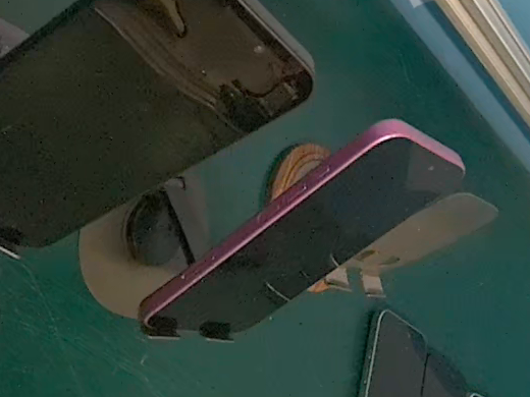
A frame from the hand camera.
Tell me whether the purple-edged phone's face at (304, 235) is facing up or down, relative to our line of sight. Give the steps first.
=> Normal (right, down, forward): [0.28, 0.83, -0.48]
Result: down
